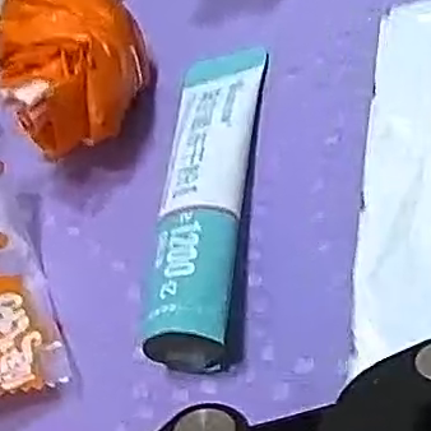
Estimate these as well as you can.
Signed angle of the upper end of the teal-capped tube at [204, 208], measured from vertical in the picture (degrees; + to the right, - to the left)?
7

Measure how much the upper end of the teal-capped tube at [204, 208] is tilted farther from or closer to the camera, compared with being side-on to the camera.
farther from the camera by 47°

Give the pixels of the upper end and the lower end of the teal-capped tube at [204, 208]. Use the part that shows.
[231, 42] and [189, 375]

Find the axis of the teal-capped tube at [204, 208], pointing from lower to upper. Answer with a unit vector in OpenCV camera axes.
(0.10, -0.72, 0.69)

